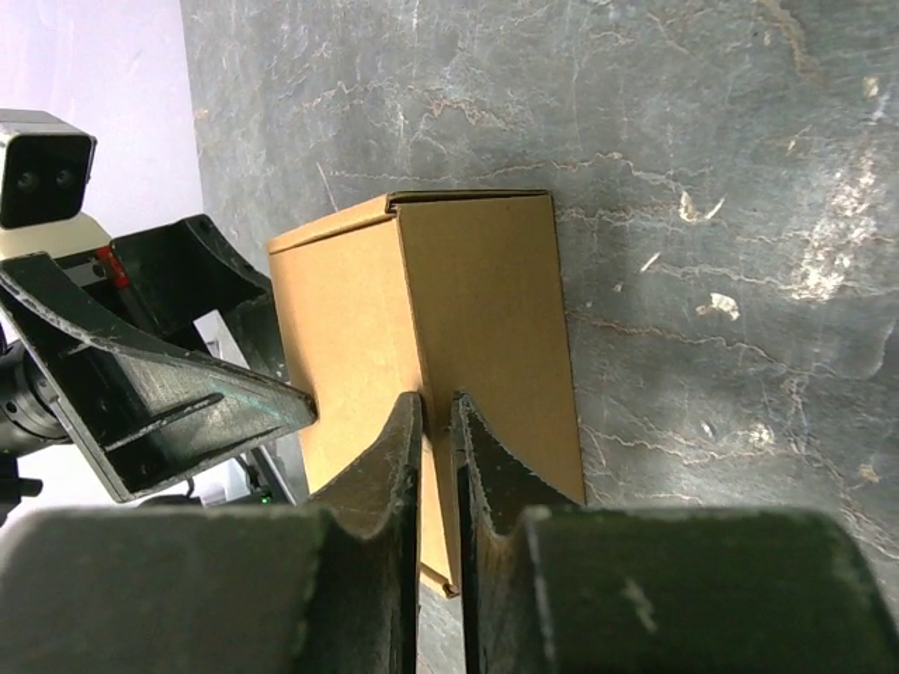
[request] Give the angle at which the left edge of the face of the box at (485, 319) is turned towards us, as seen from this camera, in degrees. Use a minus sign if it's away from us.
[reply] 43
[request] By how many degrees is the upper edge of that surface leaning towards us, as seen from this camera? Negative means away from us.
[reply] 1
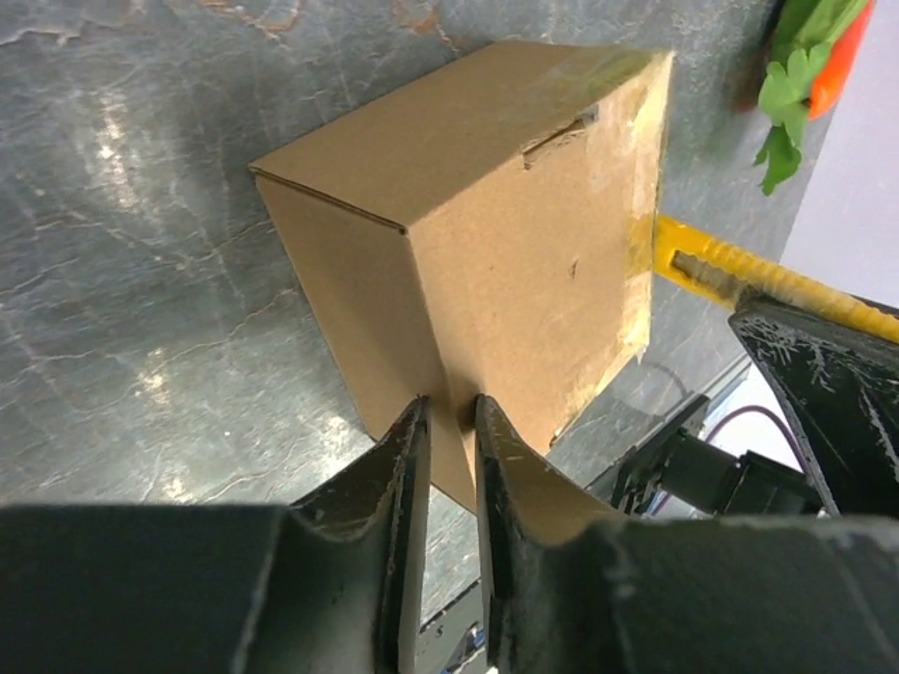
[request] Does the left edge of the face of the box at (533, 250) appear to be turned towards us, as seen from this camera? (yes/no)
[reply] Yes
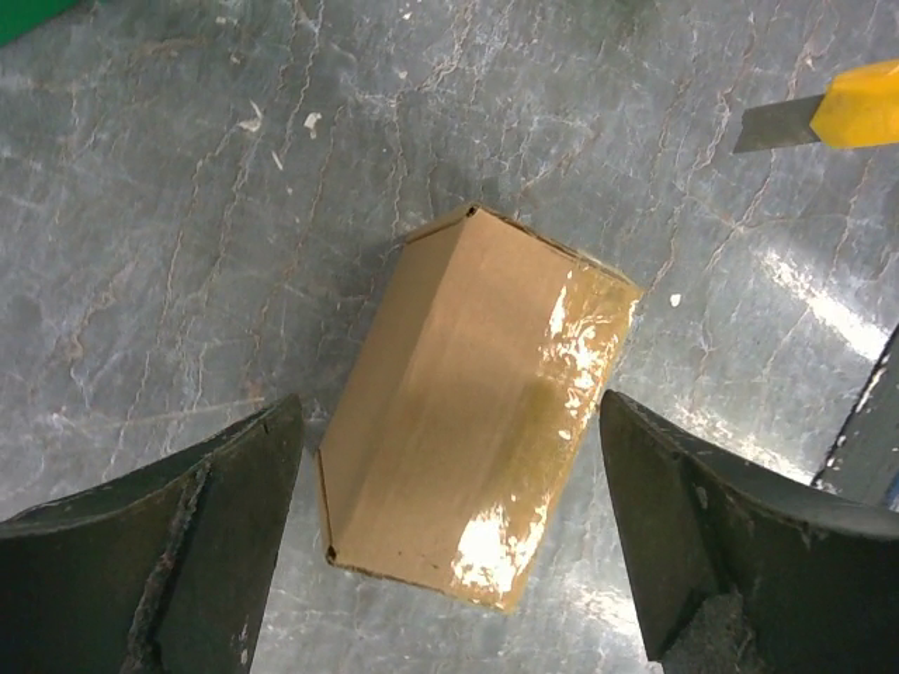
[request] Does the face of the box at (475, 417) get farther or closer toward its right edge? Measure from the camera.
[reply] Farther
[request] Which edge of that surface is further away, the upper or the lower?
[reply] The lower edge
